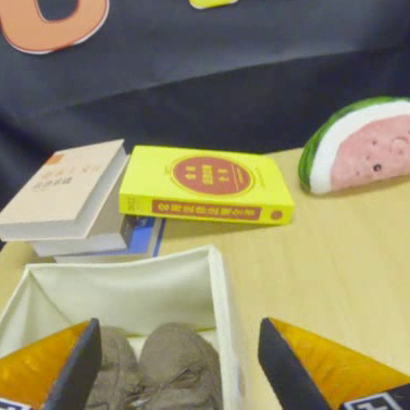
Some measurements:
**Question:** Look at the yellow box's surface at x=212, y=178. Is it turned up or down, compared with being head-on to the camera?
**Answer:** Up

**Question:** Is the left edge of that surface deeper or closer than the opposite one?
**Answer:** Closer

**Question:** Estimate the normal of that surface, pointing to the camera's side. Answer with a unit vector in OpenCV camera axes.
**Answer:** x=0.11, y=-0.77, z=-0.63

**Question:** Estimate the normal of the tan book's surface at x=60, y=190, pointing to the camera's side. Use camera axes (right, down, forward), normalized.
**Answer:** x=-0.20, y=-0.79, z=-0.58

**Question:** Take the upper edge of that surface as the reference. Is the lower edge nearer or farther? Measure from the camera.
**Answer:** Nearer

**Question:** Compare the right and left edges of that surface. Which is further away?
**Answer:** Left

